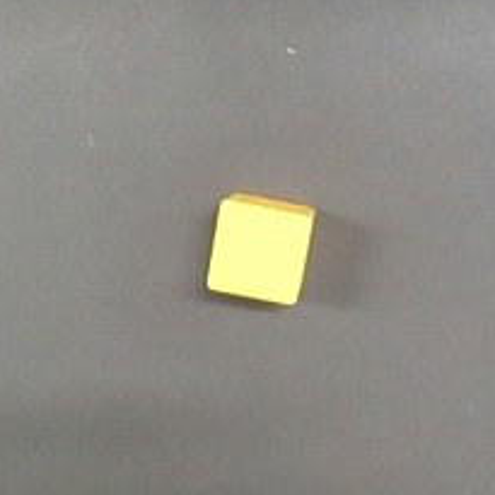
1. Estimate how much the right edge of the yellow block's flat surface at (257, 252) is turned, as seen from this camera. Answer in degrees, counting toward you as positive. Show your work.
Normal (right, down, forward): (-0.09, 0.09, -0.99)
Result: 4
